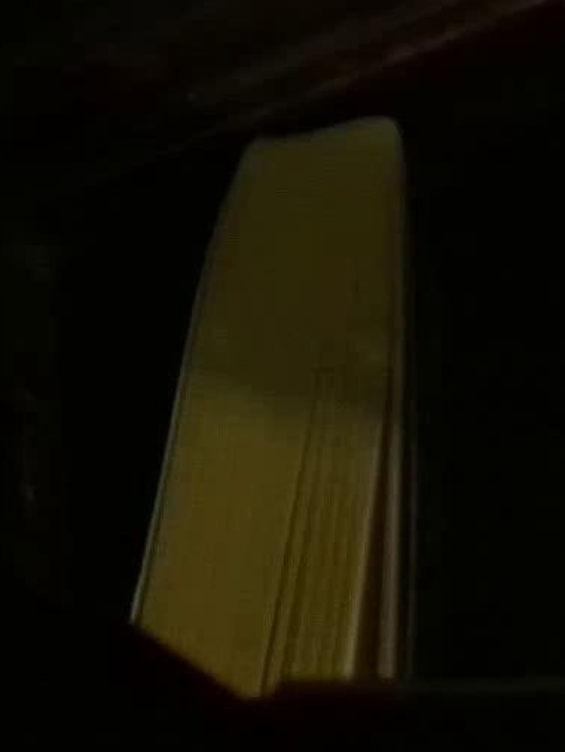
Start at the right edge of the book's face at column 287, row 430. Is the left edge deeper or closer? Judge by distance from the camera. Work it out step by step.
Normal (right, down, forward): (-0.19, -0.20, -0.96)
Result: Deeper
